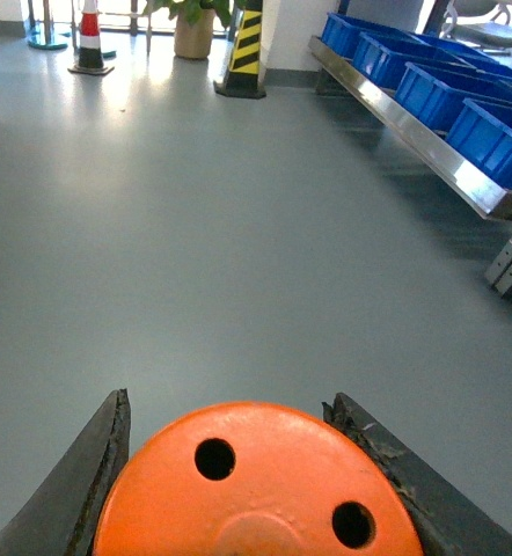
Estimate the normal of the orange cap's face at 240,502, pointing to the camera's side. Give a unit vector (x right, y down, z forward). x=0.11, y=-0.63, z=-0.77
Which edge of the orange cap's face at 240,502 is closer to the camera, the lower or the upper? lower
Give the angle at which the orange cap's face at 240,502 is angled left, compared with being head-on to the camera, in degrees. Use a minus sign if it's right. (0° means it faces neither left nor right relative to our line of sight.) -5
